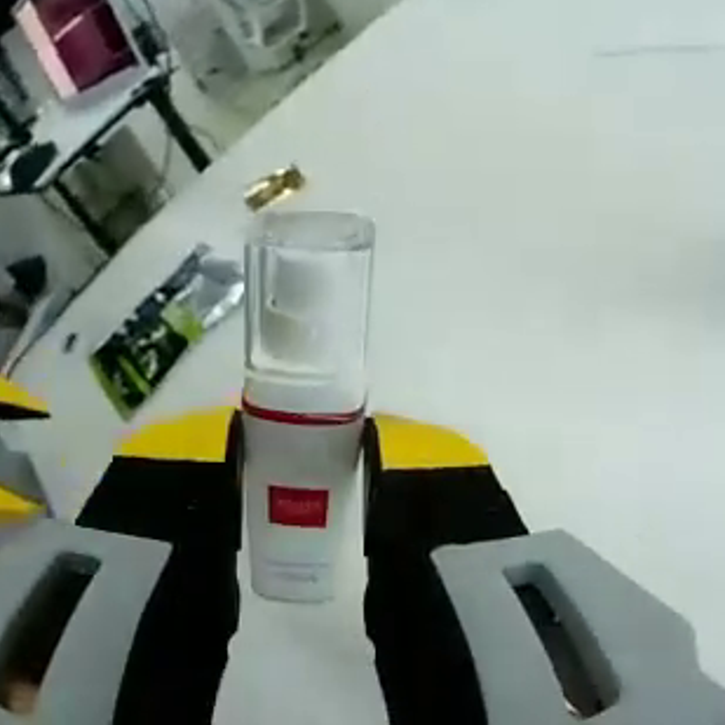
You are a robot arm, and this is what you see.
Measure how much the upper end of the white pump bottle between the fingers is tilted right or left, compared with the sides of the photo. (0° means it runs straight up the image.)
Right by 3°.
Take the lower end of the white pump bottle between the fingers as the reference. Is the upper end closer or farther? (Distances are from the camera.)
Closer.
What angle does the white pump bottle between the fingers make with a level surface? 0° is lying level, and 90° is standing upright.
54°.
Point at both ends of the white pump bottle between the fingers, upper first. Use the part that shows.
(309, 210) and (290, 600)
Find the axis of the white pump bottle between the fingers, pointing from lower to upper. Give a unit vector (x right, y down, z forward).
x=0.07, y=-0.89, z=-0.46
